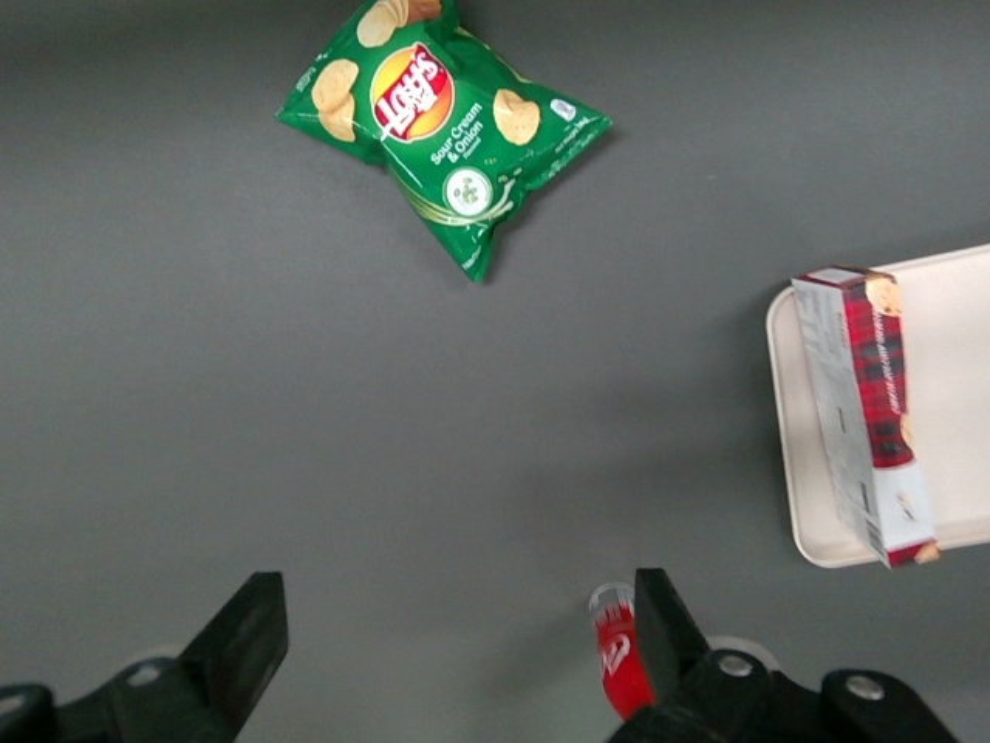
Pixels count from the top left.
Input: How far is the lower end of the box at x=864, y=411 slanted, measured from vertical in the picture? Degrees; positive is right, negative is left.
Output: 11
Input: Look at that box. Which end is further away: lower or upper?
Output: Lower.
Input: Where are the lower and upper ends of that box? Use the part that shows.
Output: x=893, y=567 and x=836, y=265
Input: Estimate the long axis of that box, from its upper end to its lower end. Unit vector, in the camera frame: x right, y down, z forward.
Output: x=0.28, y=0.95, z=0.15
